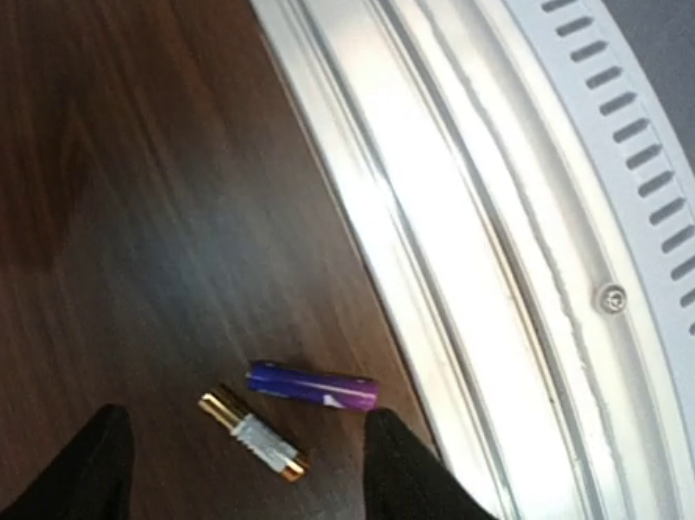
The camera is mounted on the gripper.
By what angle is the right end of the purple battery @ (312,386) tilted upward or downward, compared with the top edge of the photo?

10 degrees down

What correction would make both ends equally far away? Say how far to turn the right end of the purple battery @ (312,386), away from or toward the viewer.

Turn it 2 degrees away from the viewer

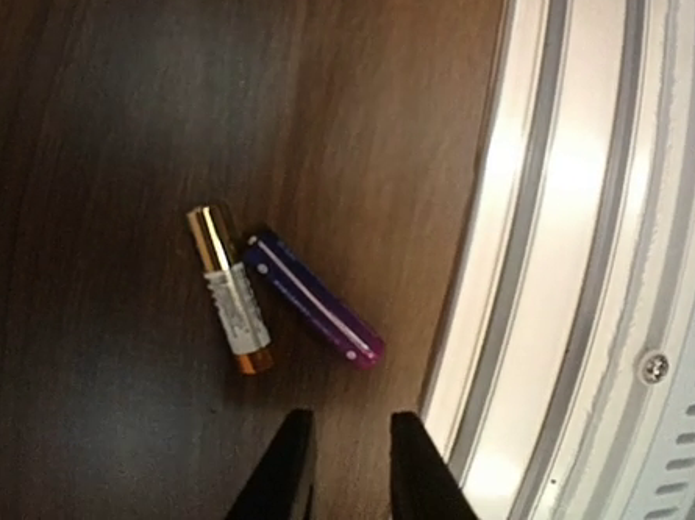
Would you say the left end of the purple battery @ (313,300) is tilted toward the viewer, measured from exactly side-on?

Yep

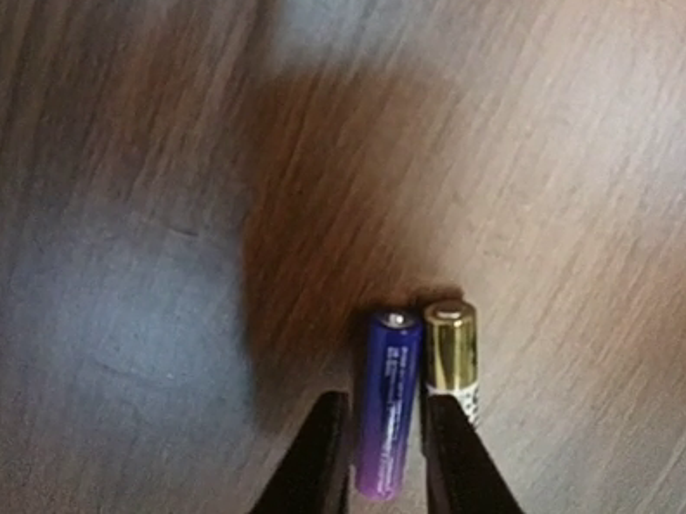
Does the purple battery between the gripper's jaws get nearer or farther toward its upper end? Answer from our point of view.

Nearer

